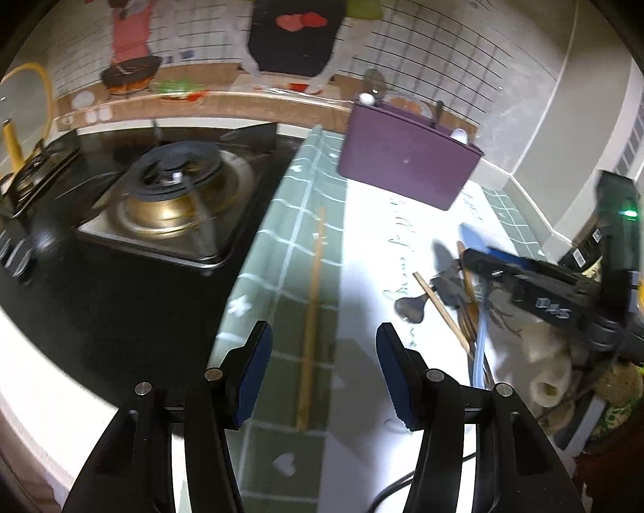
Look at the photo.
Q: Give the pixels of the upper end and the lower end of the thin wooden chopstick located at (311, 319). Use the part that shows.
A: (323, 206) and (301, 431)
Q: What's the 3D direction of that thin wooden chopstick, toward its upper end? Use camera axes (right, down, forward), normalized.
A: (0.07, -0.75, 0.66)
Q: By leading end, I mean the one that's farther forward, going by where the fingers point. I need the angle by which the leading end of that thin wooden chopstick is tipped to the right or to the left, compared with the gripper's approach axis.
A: 5 degrees to the right
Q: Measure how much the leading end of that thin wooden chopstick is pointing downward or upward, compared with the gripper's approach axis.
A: 35 degrees upward
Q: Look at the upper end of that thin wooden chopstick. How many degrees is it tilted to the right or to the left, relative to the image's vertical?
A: 6 degrees to the right
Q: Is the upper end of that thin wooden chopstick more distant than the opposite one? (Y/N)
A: Y
